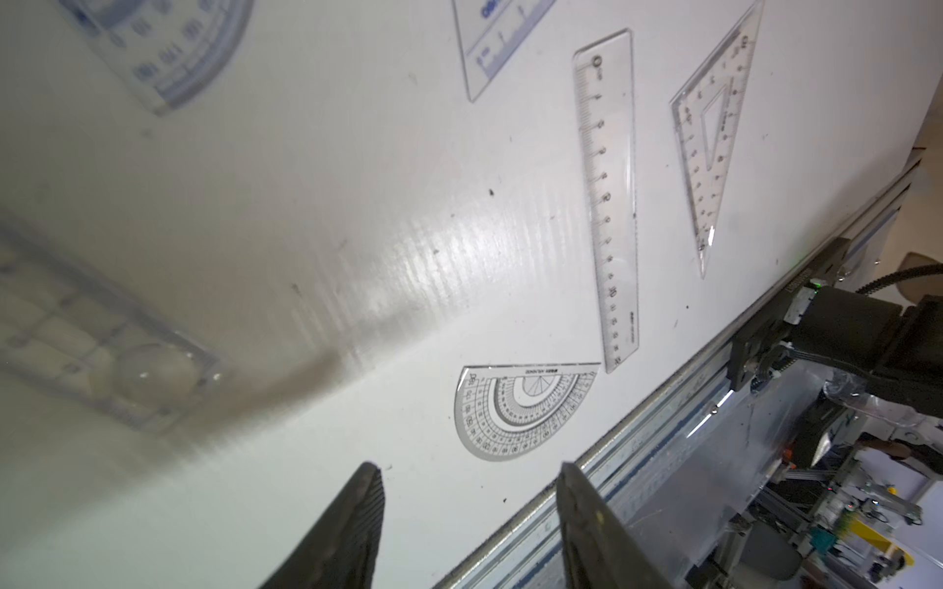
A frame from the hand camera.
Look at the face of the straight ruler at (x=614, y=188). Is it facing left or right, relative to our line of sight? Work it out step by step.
Normal (right, down, forward): x=0.50, y=0.36, z=-0.79
Result: Right
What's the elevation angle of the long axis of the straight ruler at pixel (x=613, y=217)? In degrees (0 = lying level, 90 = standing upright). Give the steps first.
Ends: upper (x=600, y=38); lower (x=623, y=373)
Axis, lower to upper (right, down, forward): x=-0.30, y=-0.78, z=-0.54
Up: x=0.50, y=0.36, z=-0.79
Result: 0 degrees
